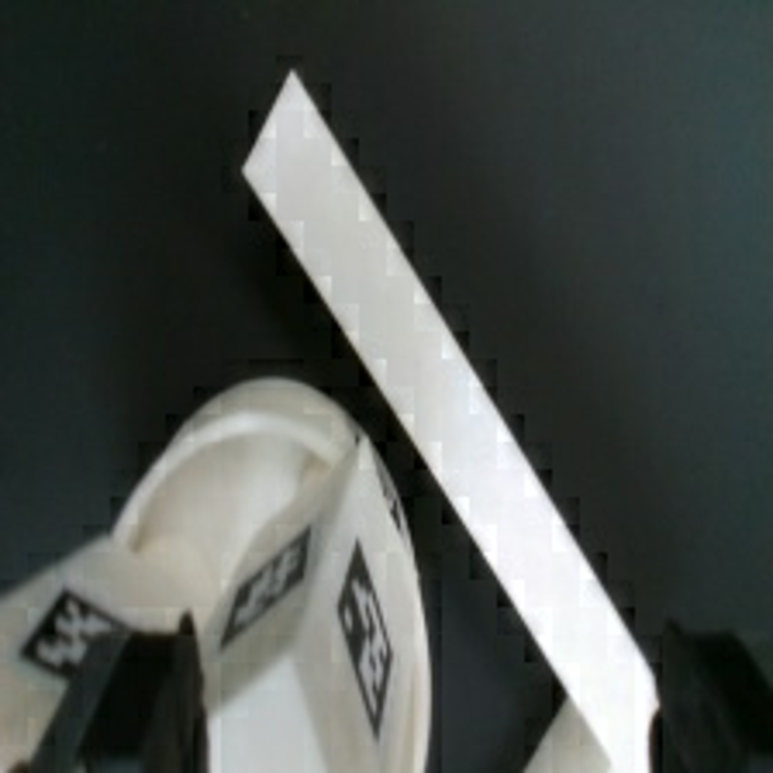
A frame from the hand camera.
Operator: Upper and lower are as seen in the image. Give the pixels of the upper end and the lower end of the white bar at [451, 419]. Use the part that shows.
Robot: [267, 122] and [657, 749]
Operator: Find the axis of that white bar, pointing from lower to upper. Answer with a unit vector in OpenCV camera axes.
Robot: [-0.73, -0.65, -0.20]
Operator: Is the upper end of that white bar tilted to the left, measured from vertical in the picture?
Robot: Yes
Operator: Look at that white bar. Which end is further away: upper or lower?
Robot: Lower
